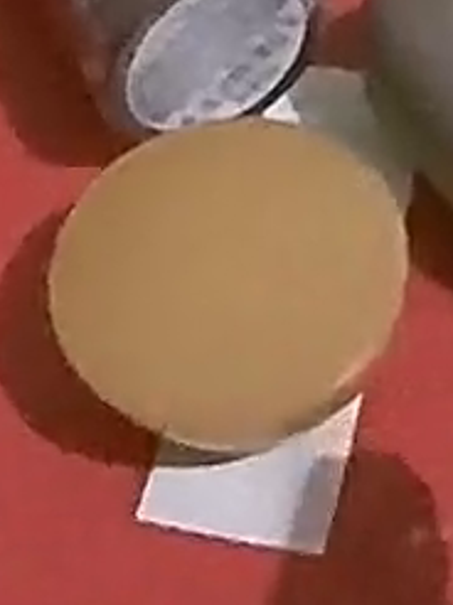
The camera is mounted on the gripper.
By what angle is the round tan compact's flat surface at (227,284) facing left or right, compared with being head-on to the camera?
11 degrees left

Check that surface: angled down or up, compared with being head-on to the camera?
Up

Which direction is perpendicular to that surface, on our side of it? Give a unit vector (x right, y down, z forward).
[-0.17, -0.46, -0.87]

